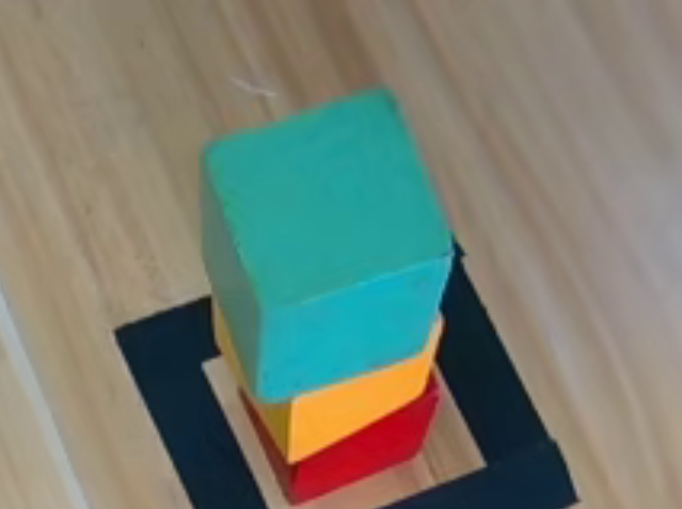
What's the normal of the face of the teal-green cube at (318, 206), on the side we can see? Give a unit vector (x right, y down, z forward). (0.08, -0.52, -0.85)
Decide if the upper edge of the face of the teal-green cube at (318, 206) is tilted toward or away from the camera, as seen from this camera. away from the camera
